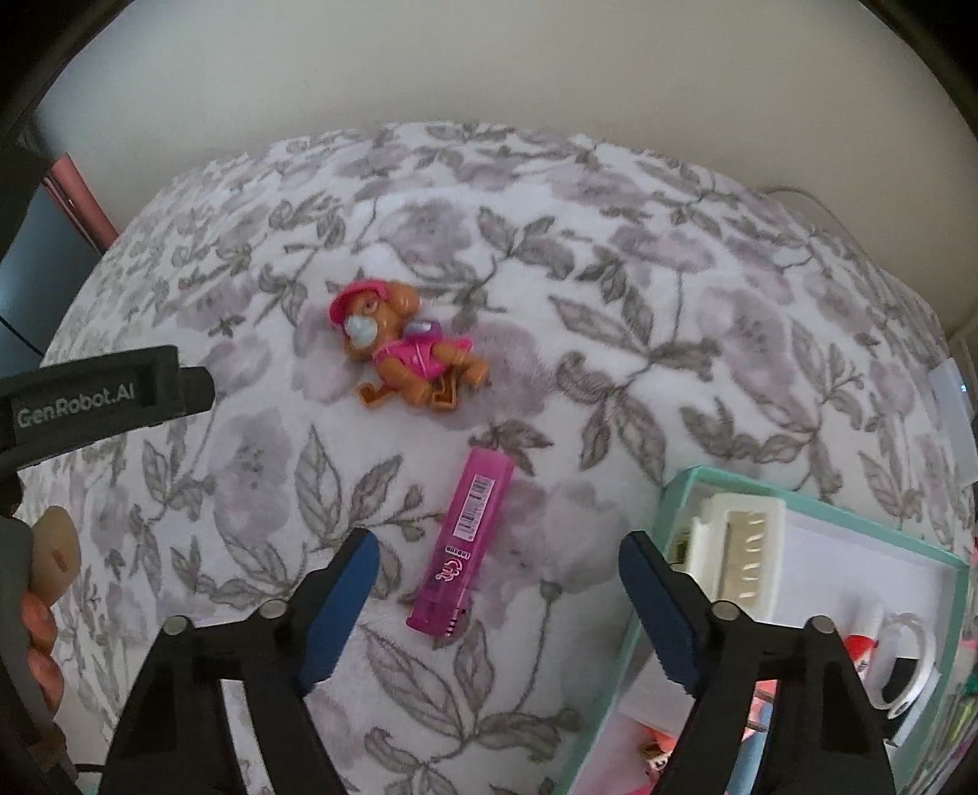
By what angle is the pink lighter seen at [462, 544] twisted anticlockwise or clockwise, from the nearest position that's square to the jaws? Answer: 22 deg clockwise
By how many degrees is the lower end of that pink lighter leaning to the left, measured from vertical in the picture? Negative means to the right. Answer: 19
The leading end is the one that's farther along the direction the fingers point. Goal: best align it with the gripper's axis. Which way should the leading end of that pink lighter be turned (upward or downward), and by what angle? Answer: turn it 55 deg down
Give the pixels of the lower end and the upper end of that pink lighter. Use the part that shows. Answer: [429, 637] and [495, 449]
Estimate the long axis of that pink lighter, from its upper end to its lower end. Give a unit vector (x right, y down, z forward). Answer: [-0.32, 0.86, -0.40]
